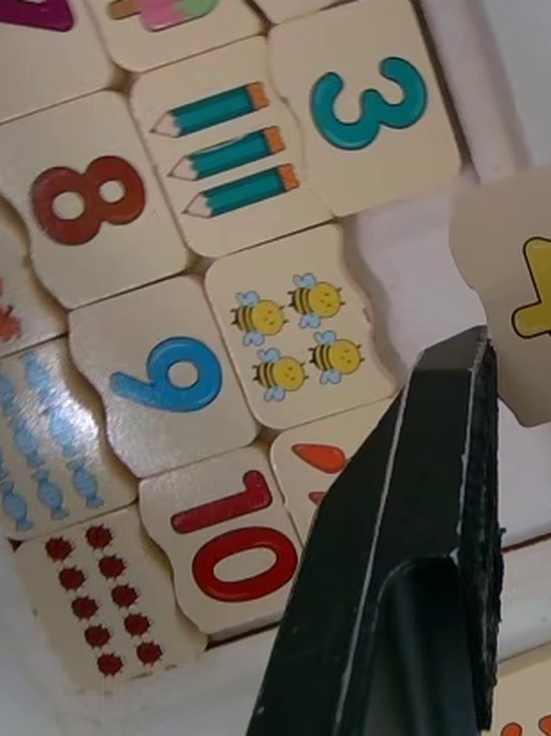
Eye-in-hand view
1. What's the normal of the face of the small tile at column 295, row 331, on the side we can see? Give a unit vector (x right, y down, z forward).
[-0.23, 0.25, -0.94]
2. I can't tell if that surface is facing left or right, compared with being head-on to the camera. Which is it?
left
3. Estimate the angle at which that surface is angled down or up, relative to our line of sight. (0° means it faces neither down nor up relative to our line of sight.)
12 degrees down
